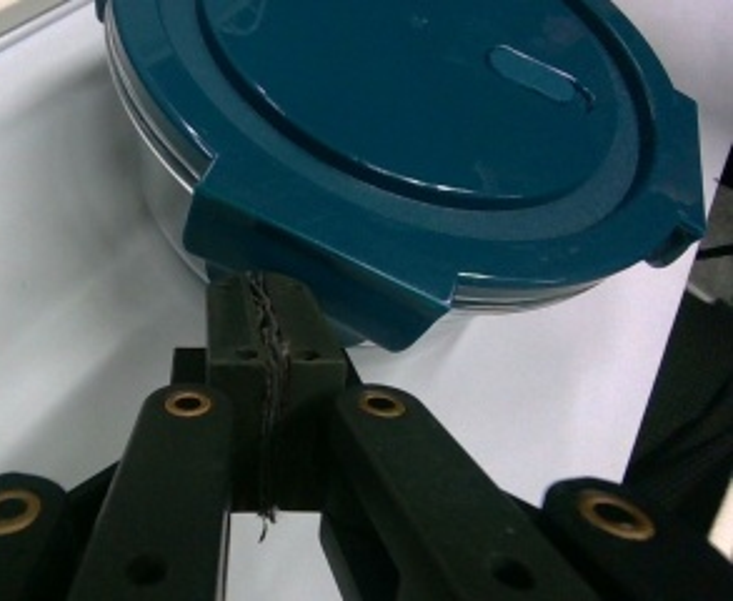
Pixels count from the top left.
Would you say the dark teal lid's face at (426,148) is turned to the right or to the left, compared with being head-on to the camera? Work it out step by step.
Normal (right, down, forward): [0.41, -0.43, -0.80]
Result: to the right

